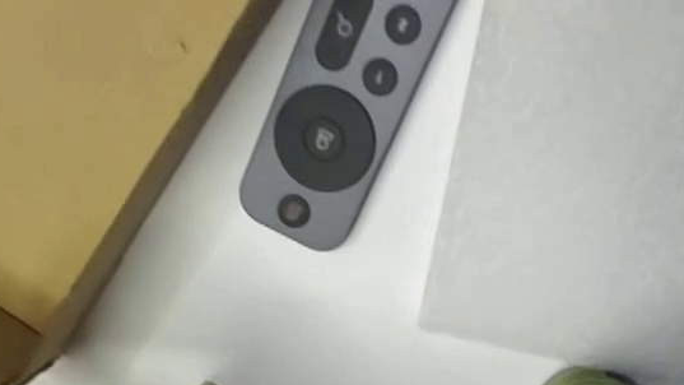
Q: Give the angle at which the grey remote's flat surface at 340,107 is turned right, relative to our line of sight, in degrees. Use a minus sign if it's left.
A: -9
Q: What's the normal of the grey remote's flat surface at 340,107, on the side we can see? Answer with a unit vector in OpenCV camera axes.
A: x=-0.16, y=0.20, z=-0.97
